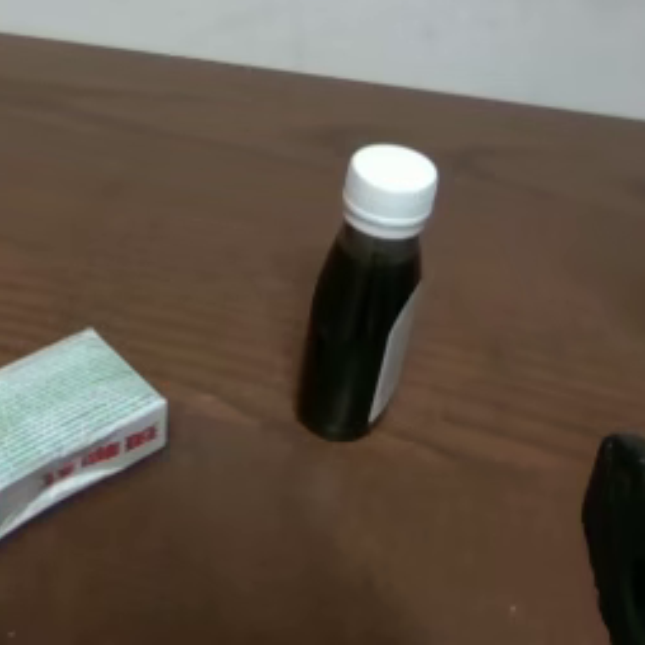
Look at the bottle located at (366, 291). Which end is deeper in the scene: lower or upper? Lower
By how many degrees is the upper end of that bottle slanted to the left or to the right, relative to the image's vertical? Right by 12 deg
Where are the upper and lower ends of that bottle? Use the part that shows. (395, 145) and (335, 440)
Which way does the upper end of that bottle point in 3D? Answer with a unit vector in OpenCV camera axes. x=0.15, y=-0.80, z=-0.59
